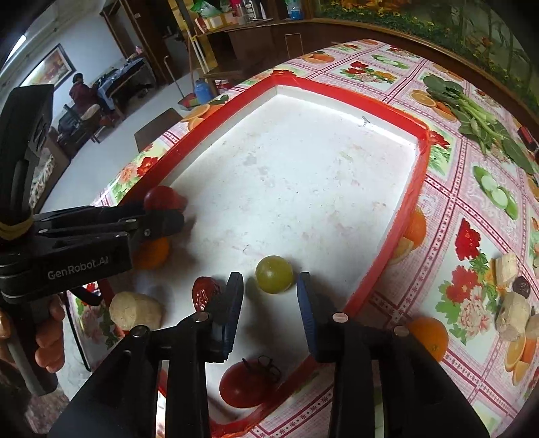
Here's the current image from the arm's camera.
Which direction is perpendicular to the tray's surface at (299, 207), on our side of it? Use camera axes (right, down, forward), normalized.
[-0.17, -0.47, -0.87]

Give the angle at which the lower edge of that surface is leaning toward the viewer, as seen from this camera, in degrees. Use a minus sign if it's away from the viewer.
31

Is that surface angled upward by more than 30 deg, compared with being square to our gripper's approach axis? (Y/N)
Y

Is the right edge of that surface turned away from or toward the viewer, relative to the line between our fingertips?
toward the viewer

